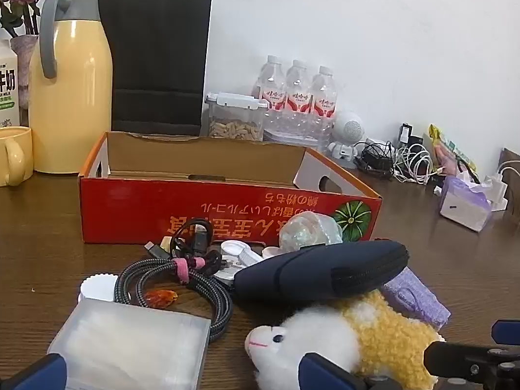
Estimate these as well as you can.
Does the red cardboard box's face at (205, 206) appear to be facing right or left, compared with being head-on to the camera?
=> right
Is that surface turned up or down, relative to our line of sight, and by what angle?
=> 26° down
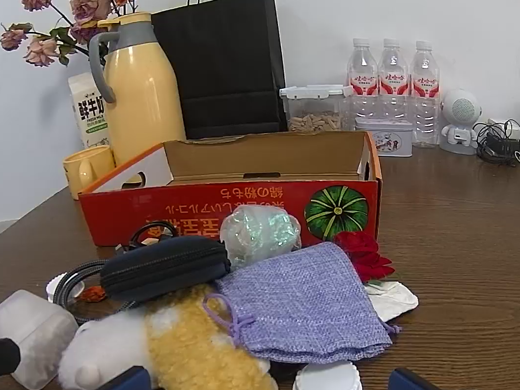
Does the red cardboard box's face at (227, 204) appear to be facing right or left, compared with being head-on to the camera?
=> left
